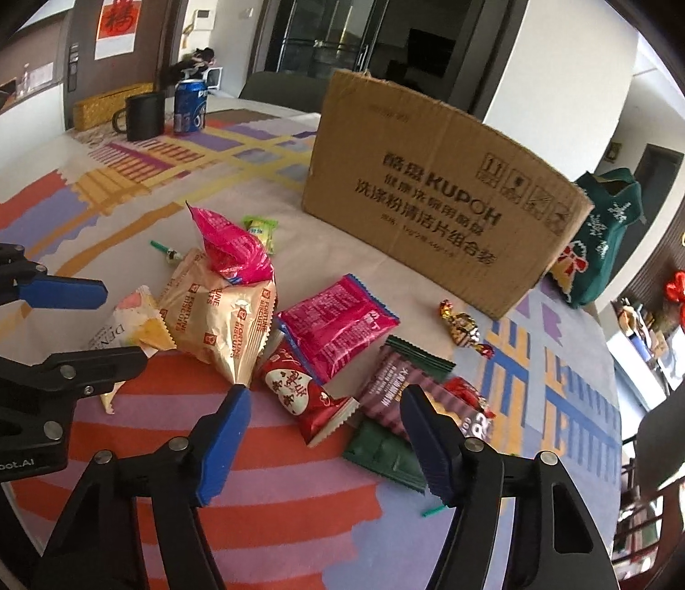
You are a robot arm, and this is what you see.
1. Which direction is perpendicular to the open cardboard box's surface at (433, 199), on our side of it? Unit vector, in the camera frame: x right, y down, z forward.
(-0.47, 0.57, -0.68)
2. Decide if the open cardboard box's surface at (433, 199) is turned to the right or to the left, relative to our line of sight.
To the left.
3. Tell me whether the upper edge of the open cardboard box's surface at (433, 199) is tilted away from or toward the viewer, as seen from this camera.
Toward the viewer.
